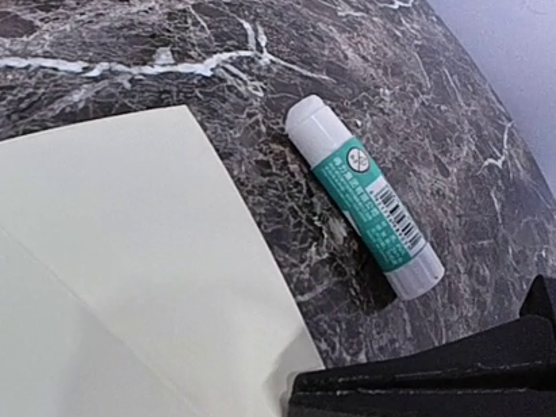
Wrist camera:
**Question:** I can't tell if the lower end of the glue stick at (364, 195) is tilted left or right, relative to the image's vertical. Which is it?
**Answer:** right

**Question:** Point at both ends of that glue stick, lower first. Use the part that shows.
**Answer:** (424, 293) and (295, 104)

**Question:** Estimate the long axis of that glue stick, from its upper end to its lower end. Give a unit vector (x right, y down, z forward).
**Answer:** [0.59, 0.80, 0.00]

